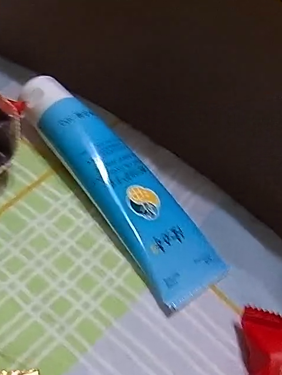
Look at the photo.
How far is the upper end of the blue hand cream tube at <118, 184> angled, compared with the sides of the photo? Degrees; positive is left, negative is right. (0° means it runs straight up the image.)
39
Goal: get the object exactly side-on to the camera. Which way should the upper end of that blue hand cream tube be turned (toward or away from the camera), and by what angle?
Turn it 15° toward the camera.
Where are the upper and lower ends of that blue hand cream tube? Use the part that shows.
<27, 82> and <199, 293>
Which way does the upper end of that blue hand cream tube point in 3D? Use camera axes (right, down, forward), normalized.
(-0.61, -0.77, 0.20)
